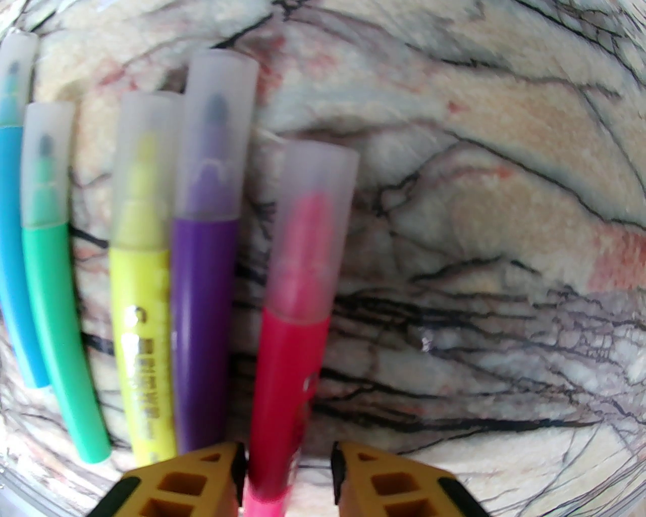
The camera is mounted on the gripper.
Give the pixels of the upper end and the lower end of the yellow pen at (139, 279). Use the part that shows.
(155, 91) and (158, 465)

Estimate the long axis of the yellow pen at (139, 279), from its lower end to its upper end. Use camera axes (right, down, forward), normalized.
x=0.11, y=-0.98, z=-0.16

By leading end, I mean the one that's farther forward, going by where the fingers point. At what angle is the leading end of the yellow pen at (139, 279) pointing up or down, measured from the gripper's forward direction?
73° up

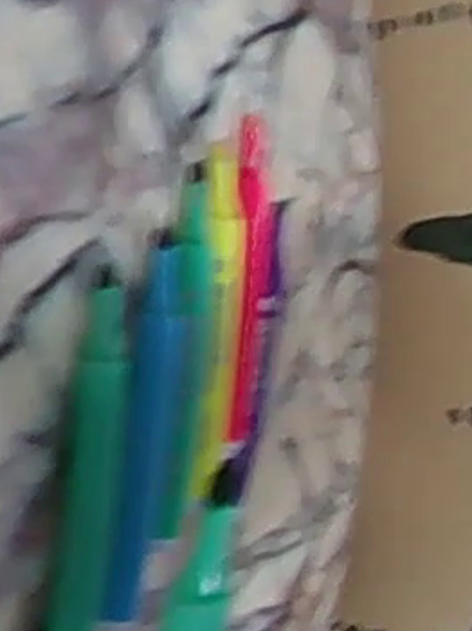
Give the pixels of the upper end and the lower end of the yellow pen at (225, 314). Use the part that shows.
(226, 144) and (212, 482)

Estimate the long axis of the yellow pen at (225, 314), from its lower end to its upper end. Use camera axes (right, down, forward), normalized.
x=0.03, y=-1.00, z=-0.01

